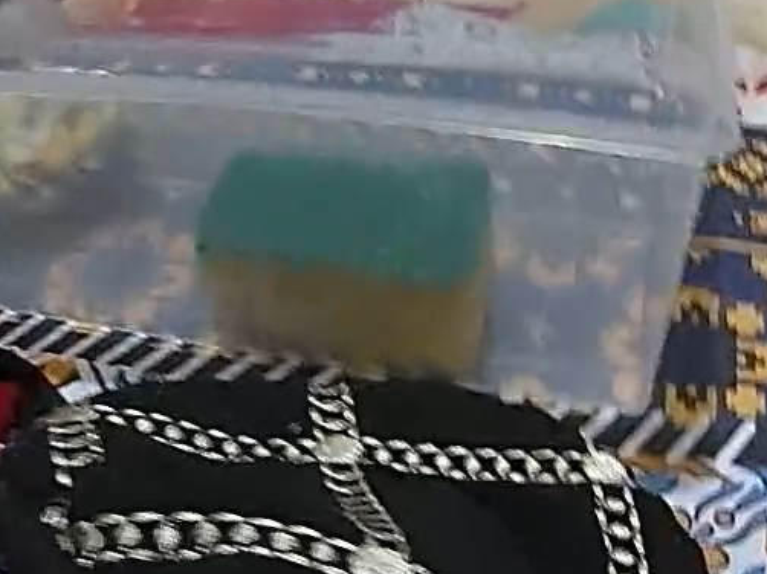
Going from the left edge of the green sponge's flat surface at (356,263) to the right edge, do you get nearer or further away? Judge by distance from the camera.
Nearer

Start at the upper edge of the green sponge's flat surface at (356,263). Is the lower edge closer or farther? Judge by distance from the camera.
Farther

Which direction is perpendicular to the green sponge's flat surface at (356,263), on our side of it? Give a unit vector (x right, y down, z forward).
(-0.26, 0.72, -0.64)

